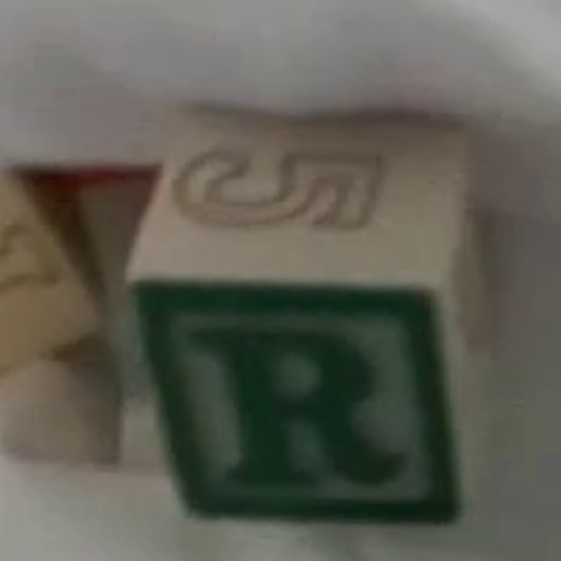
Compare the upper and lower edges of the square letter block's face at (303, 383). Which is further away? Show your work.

Normal (right, down, forward): [-0.18, 0.57, -0.80]
Result: the lower edge

